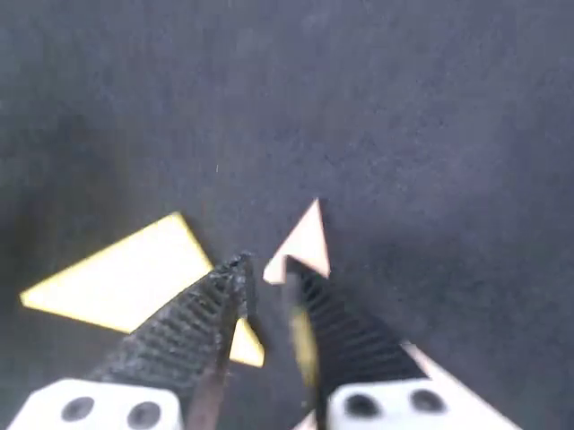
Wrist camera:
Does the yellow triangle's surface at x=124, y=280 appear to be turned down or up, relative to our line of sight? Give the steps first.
Normal (right, down, forward): (-0.04, 0.18, -0.98)
Result: Down.

